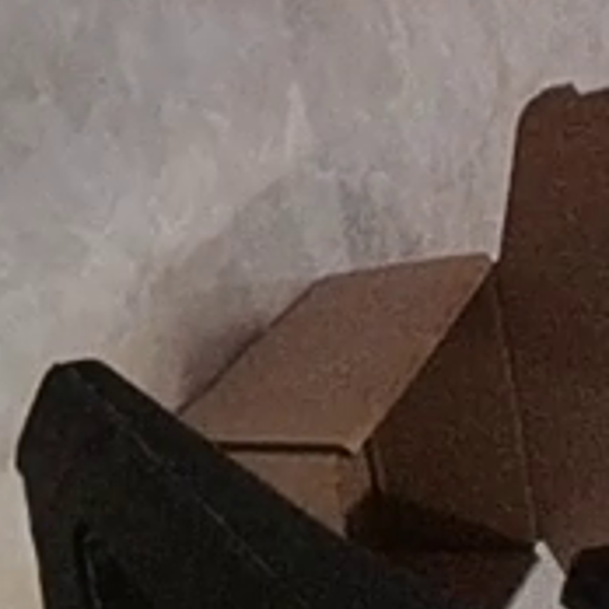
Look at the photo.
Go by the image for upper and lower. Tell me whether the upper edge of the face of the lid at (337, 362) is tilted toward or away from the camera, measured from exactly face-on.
Away.

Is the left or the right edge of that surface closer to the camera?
Right.

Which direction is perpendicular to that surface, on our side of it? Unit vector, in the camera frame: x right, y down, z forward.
x=-0.26, y=-0.89, z=-0.38

